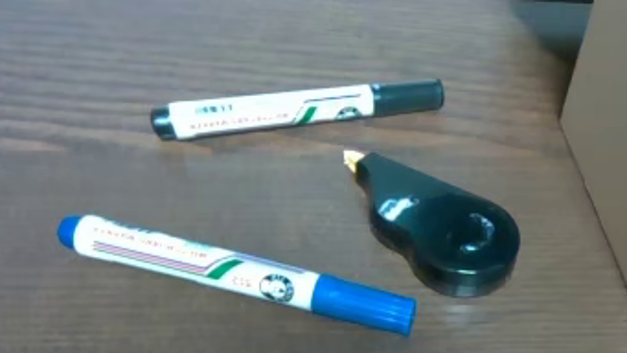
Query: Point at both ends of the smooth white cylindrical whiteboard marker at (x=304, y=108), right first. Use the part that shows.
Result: (x=443, y=94) and (x=151, y=124)
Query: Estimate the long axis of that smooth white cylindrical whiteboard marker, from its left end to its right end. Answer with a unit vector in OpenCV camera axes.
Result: x=0.98, y=-0.17, z=0.12
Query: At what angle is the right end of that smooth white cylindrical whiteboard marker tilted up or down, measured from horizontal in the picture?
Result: Up by 6 degrees
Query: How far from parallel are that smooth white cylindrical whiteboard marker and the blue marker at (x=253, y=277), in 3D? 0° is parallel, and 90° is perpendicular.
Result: 32 degrees
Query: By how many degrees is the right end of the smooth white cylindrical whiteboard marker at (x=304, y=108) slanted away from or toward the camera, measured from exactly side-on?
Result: Away by 7 degrees
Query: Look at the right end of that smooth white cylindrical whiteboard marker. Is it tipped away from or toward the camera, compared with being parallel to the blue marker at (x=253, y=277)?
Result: Away
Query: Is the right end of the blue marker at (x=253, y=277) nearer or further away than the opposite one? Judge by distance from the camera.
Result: Nearer
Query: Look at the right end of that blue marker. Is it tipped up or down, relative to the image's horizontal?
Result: Down
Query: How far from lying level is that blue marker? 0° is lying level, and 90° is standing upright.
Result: 1 degree
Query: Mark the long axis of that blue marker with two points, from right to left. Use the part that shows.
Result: (x=413, y=317) and (x=58, y=228)
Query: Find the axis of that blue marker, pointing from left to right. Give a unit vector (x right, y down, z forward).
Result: x=0.93, y=0.21, z=-0.29
